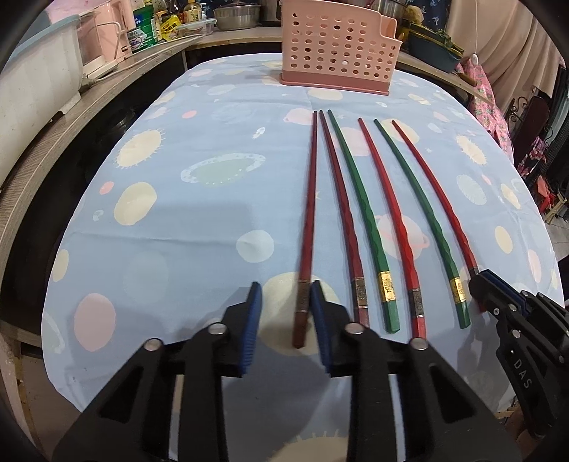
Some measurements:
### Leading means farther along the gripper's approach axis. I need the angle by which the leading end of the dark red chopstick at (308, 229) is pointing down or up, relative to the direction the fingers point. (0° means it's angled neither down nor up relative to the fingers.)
44 degrees up.

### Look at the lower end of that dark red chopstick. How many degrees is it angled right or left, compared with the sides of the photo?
4 degrees left.

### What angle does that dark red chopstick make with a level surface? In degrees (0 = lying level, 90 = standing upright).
0 degrees.

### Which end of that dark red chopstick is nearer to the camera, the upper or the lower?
The lower end.

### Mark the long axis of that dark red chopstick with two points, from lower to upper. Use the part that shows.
(297, 348) and (315, 111)

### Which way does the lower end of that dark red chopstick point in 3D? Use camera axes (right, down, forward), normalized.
(-0.12, 0.86, -0.50)

